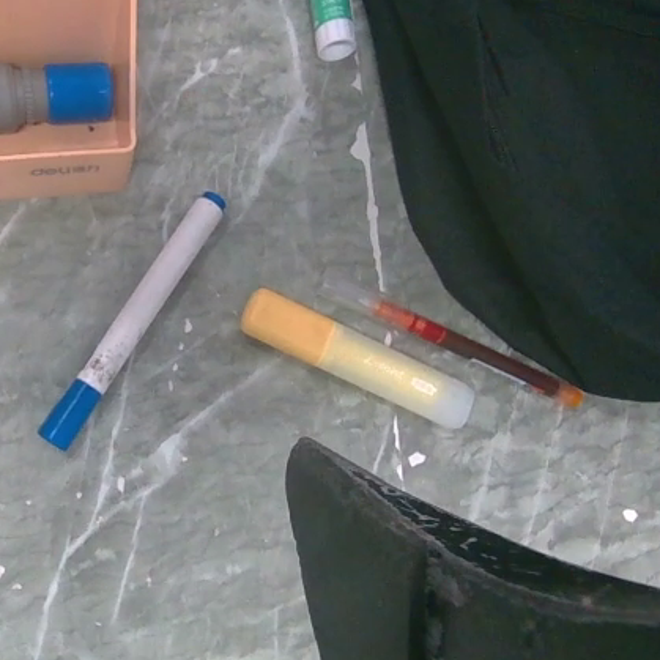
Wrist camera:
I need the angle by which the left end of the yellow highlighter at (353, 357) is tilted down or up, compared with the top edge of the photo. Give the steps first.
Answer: Ends: left (246, 305); right (470, 415)
Result: 26° up.
